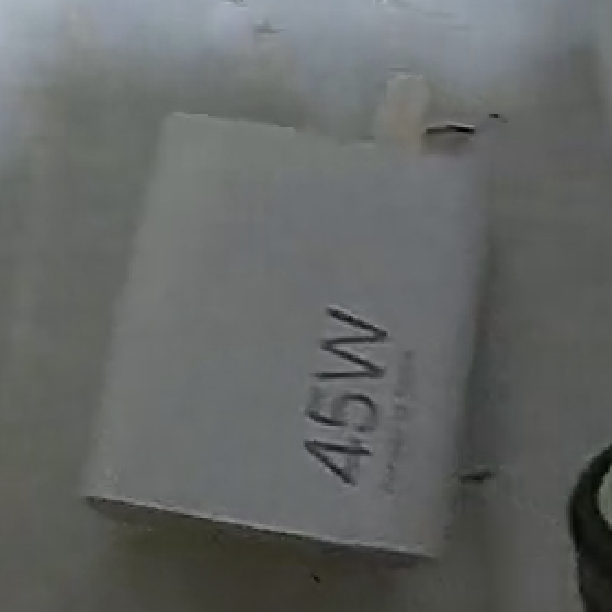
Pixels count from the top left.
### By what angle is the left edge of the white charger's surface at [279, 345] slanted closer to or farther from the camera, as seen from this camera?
6° farther

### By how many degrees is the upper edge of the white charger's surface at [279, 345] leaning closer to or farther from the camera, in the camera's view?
15° farther

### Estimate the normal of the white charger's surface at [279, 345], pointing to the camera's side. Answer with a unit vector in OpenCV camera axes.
(-0.08, -0.28, -0.96)

